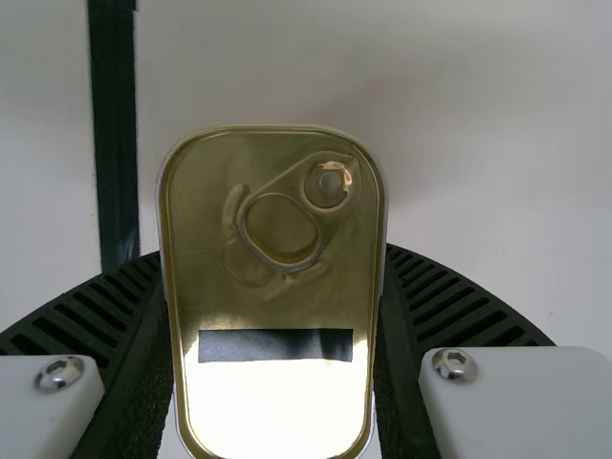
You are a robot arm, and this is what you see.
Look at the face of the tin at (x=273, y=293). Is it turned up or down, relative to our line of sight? Down.
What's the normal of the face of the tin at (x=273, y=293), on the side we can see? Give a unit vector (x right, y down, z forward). (0.03, 0.17, -0.99)
